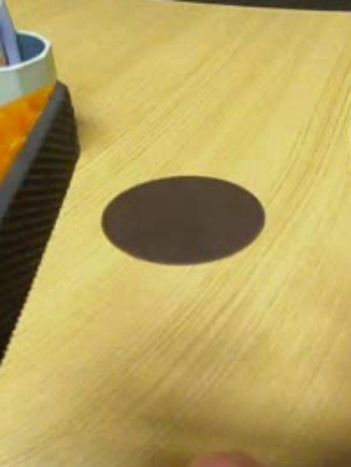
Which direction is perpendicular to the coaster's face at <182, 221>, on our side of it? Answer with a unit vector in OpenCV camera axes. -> (-0.06, -0.67, -0.74)
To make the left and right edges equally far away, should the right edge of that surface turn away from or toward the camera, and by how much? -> turn it 5 degrees away from the camera
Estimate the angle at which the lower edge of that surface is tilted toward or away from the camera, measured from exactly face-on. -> 44 degrees toward the camera
